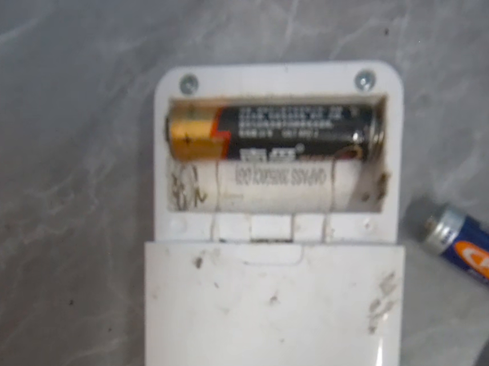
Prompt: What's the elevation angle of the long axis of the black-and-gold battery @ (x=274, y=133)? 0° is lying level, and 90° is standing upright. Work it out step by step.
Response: Ends: right (x=384, y=132); left (x=166, y=134)
Axis, left to right (right, down, forward): [0.99, -0.01, -0.12]
Up: [-0.20, -0.21, -0.96]
Result: 5°

